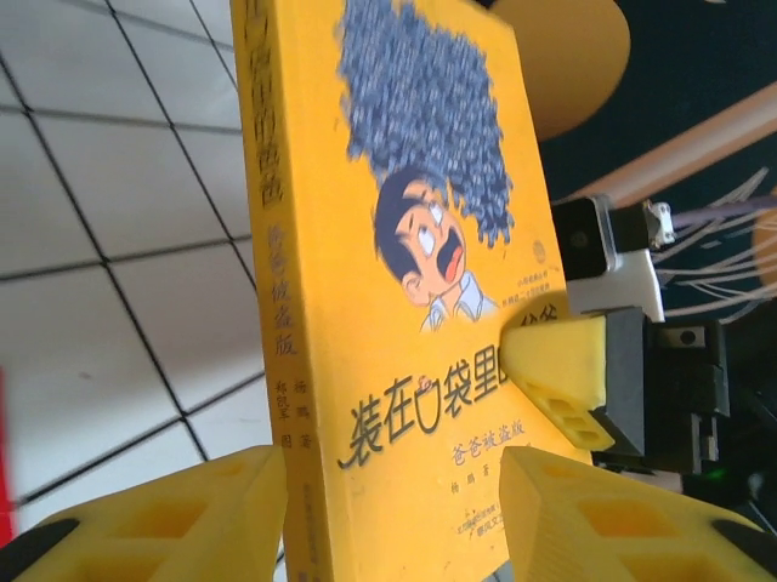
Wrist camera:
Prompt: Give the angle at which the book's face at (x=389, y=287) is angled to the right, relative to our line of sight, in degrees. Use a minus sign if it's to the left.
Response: 47

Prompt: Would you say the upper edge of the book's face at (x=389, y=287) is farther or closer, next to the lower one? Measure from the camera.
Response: farther

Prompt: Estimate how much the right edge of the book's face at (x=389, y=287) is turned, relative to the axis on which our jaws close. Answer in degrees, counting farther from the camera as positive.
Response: 46

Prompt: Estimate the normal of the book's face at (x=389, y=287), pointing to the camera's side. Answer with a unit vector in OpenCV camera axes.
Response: [0.72, -0.15, -0.68]

